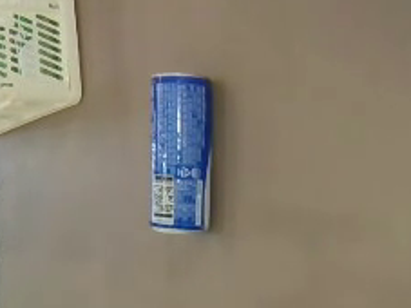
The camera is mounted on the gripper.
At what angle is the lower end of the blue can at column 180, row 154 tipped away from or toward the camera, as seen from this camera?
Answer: 2° toward the camera
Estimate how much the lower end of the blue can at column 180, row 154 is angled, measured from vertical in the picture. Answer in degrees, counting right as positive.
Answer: -3
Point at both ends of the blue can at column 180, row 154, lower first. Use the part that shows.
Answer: column 175, row 232 and column 183, row 75
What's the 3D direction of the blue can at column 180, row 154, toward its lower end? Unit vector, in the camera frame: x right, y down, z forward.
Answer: [-0.07, 1.00, -0.03]
